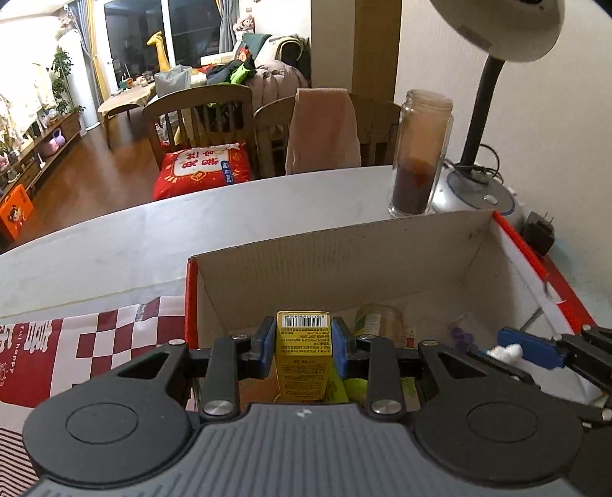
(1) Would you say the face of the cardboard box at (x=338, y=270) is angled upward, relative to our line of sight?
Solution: No.
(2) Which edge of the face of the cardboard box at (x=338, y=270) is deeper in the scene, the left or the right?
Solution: Right.
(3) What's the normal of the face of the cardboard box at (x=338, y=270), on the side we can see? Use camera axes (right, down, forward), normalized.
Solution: [0.22, 0.63, -0.74]
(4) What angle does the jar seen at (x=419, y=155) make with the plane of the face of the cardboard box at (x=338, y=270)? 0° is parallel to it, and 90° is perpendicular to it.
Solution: 3 degrees.
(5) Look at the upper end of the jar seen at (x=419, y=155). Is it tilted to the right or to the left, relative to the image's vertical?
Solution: Right.
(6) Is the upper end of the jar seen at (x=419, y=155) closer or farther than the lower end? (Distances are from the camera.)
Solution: Closer.
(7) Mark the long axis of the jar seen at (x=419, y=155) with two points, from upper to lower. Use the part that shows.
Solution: (x=430, y=91) and (x=405, y=218)
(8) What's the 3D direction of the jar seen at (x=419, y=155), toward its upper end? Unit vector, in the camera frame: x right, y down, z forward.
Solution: [-0.02, -0.72, -0.70]
